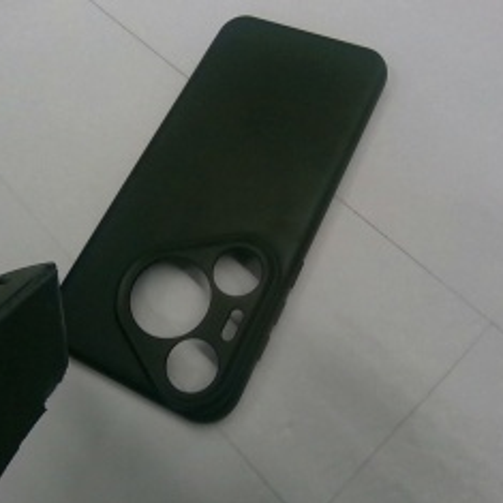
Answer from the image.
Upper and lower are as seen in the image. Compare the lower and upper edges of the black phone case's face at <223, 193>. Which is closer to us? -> The lower edge.
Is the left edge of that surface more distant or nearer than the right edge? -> More distant.
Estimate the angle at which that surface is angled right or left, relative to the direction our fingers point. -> Left by 7 degrees.
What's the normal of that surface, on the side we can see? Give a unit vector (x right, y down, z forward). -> [-0.08, -0.37, -0.93]
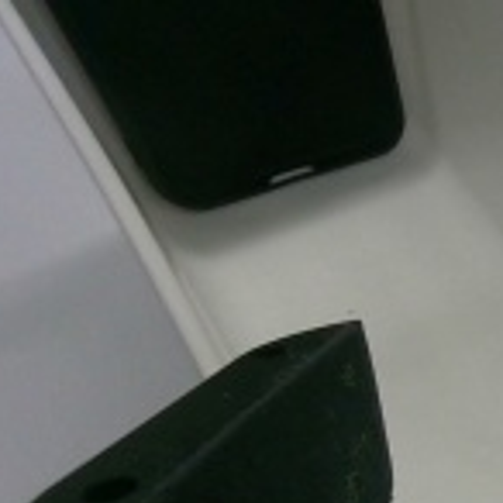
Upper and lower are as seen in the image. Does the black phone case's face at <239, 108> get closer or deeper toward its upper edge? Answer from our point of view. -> Closer.
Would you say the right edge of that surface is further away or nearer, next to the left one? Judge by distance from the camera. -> Further away.
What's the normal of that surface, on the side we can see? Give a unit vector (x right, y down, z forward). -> [0.31, 0.54, -0.78]
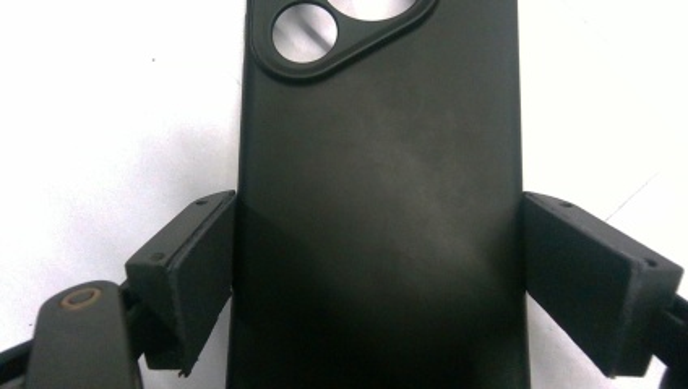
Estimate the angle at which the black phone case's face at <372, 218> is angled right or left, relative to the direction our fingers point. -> Left by 1 degree.
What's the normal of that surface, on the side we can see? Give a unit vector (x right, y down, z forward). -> [-0.02, -0.05, -1.00]
